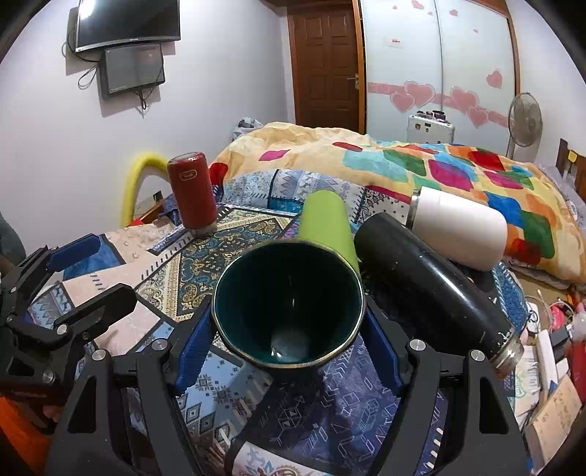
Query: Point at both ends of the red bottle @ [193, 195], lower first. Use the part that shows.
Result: [204, 236] and [183, 154]
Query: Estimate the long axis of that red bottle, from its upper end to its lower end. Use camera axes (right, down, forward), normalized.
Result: (0.05, 0.83, 0.56)
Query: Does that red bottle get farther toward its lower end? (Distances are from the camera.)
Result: yes
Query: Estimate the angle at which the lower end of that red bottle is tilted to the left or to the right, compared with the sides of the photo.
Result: 14 deg right
